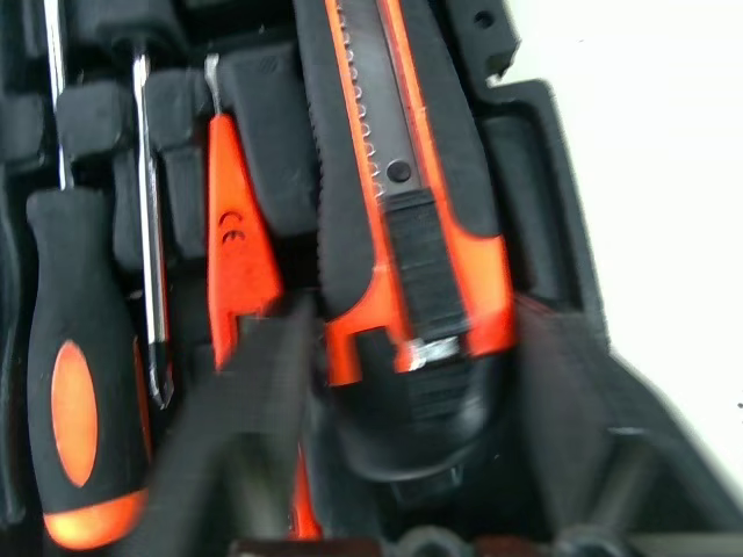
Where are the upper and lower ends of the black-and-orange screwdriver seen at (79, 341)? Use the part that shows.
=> (65, 145) and (95, 547)
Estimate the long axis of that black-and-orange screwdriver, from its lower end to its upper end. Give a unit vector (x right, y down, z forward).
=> x=-0.21, y=-0.95, z=0.21
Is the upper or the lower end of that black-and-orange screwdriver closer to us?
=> Lower
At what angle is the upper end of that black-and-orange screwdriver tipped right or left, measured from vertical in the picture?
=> 4 degrees left
